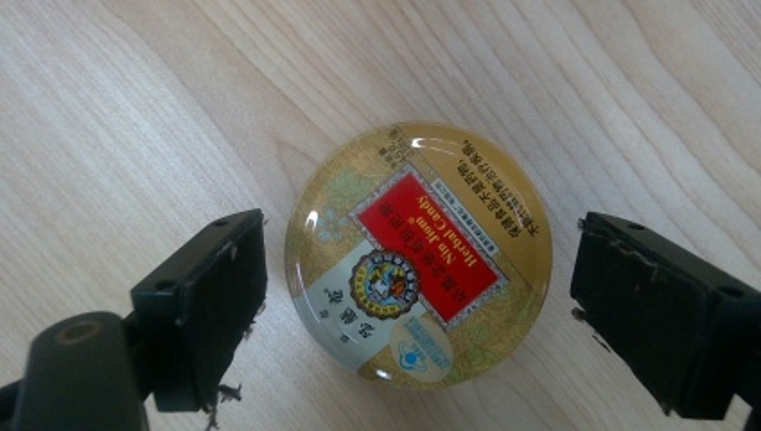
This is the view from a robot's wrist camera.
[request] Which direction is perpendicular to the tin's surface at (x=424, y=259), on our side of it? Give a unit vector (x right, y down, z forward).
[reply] (0.01, 0.03, -1.00)
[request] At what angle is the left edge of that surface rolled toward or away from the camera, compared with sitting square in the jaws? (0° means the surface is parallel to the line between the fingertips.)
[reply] 0°
